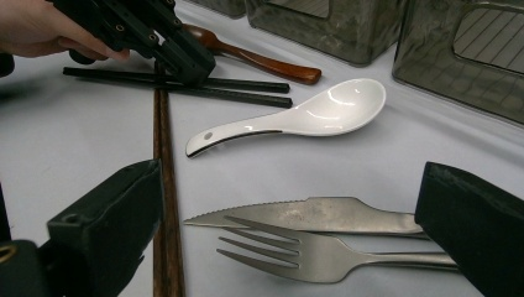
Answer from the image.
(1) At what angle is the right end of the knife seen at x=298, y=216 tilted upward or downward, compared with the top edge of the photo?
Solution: downward by 1°
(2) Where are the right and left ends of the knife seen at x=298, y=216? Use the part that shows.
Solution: x=425, y=218 and x=185, y=213
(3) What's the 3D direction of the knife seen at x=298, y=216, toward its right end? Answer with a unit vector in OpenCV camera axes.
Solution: [0.98, -0.03, -0.21]
